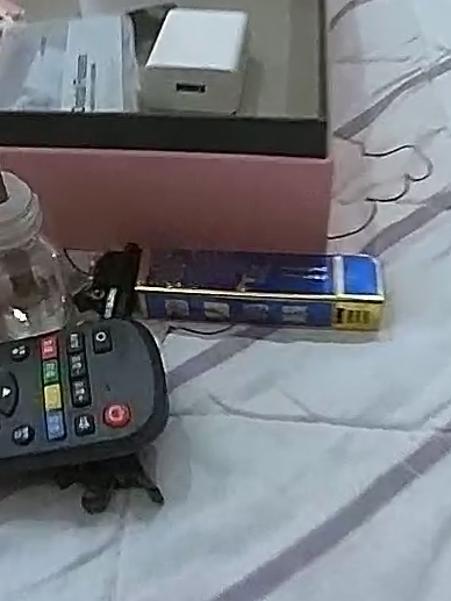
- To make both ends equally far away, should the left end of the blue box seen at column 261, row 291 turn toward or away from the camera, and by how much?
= Turn it 2° toward the camera.
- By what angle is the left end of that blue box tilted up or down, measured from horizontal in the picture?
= 2° up.
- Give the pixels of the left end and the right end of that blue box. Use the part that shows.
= column 137, row 287 and column 385, row 294
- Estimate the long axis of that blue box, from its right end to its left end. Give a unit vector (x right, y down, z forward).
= x=-1.00, y=-0.04, z=0.09
